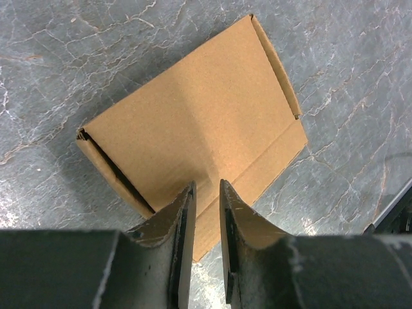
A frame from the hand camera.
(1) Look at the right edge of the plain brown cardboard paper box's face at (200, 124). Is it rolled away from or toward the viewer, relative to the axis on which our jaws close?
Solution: away from the viewer
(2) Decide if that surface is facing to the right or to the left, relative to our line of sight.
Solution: to the right
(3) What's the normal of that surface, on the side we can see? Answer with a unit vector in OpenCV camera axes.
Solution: [0.50, 0.07, -0.86]
